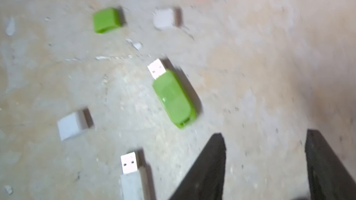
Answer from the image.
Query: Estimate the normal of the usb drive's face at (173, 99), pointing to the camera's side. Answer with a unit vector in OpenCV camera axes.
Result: [-0.40, 0.10, -0.91]
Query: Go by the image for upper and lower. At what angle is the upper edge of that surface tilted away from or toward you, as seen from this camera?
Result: Toward by 6 deg.
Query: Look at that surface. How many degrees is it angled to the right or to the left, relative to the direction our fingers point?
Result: Left by 2 deg.
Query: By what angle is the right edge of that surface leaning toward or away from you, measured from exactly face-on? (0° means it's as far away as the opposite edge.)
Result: Toward by 25 deg.
